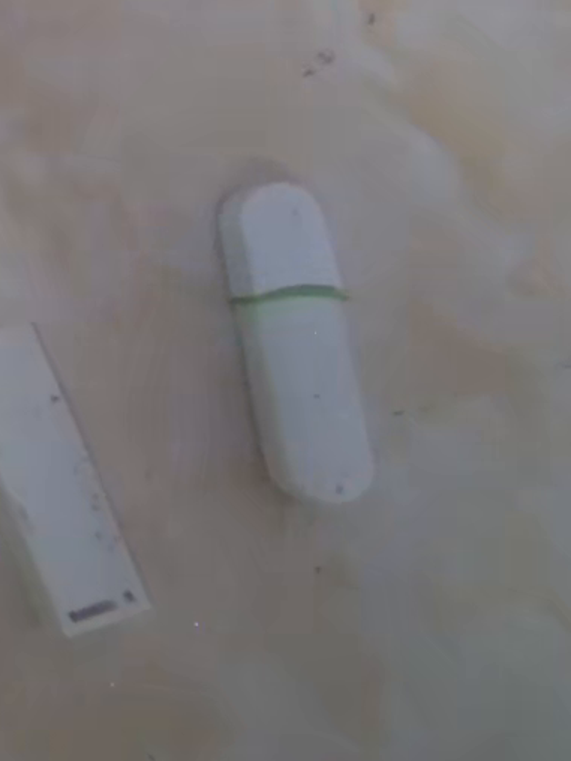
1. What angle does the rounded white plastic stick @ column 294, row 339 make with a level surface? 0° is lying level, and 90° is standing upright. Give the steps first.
Ends: upper column 263, row 183; lower column 327, row 504
Axis, lower to upper (right, down, forward): x=-0.10, y=-0.99, z=-0.04
Up: x=0.66, y=-0.05, z=-0.75
Result: 1 deg
